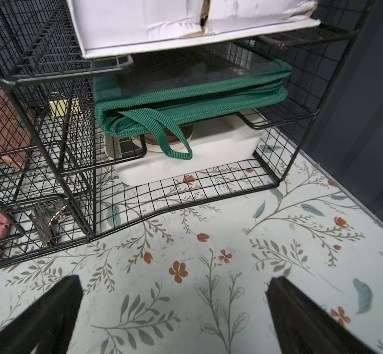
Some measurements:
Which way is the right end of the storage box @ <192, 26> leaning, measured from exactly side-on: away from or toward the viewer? Away
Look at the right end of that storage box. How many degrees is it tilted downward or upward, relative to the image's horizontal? 5 deg up
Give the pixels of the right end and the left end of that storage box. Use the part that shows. <321, 16> and <76, 36>
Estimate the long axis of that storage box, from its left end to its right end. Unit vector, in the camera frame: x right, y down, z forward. x=0.93, y=-0.23, z=0.28
